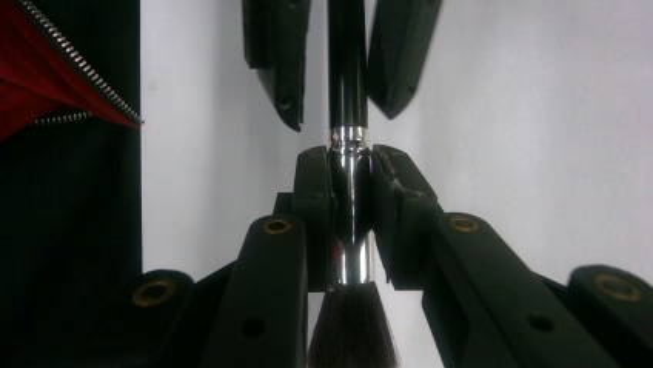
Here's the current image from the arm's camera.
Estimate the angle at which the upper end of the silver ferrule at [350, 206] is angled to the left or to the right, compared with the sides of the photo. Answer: 0 degrees
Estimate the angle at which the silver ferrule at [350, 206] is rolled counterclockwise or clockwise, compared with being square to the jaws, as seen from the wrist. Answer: 1 degree CCW
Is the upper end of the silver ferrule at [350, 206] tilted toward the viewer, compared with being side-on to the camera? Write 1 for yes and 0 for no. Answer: 1
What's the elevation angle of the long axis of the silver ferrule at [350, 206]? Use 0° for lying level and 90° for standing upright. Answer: 5 degrees
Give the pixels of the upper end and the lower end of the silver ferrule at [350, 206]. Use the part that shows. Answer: [350, 126] and [350, 287]
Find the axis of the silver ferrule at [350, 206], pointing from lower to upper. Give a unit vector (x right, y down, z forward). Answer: [0.00, -0.99, -0.10]
